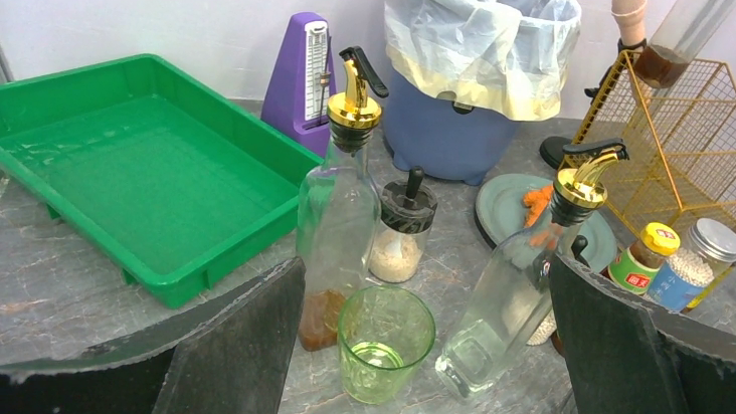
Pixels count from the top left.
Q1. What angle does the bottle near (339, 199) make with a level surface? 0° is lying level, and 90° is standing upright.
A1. 83 degrees

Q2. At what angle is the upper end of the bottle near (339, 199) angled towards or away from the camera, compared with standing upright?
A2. Away from the camera by 7 degrees

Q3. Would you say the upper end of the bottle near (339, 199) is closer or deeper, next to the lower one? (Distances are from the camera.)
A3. Closer

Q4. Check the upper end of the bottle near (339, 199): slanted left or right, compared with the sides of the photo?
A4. Right

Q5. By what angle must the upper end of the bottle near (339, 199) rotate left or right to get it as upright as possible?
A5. 0 degrees

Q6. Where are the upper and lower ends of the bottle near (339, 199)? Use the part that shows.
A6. (361, 47) and (318, 351)

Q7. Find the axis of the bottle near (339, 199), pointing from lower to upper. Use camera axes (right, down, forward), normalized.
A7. [0.15, -0.80, -0.58]

